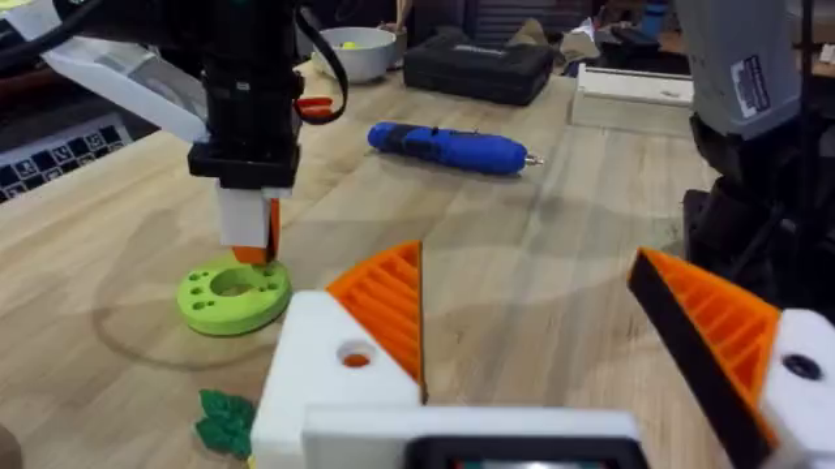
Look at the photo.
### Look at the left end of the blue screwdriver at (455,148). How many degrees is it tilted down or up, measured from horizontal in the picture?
9° up

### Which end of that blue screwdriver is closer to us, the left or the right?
the right end

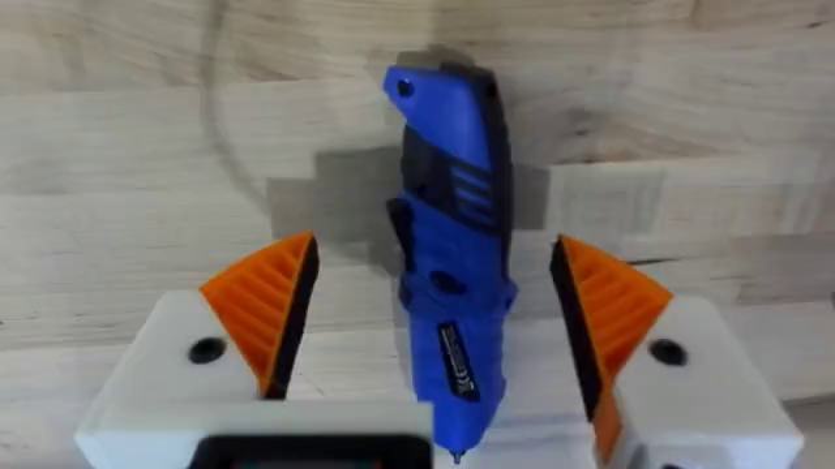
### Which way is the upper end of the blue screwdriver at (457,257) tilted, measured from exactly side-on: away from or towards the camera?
towards the camera

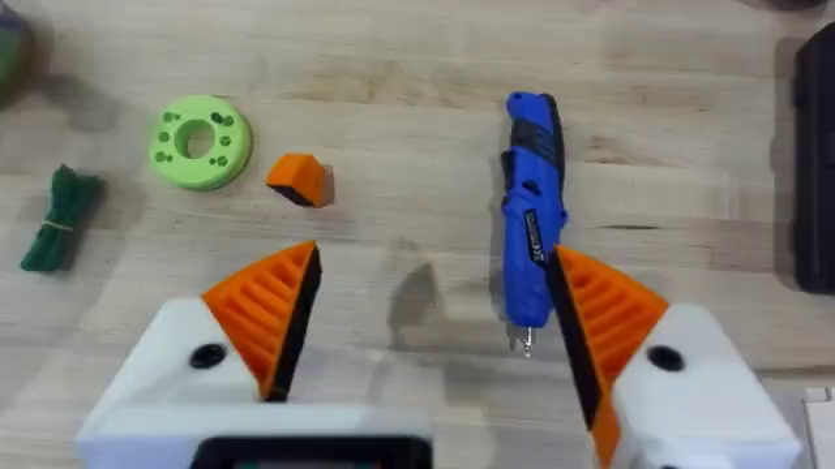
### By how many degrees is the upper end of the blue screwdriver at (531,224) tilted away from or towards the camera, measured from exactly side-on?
13° away from the camera

